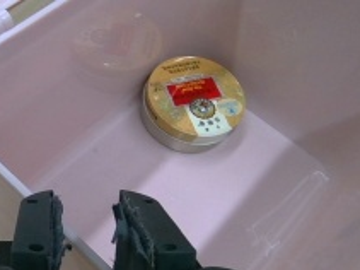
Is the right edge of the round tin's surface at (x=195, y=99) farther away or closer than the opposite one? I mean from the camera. Farther away
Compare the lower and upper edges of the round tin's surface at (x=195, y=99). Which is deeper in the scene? Upper
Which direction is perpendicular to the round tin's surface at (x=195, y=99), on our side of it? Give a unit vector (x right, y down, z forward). (0.30, -0.52, -0.80)
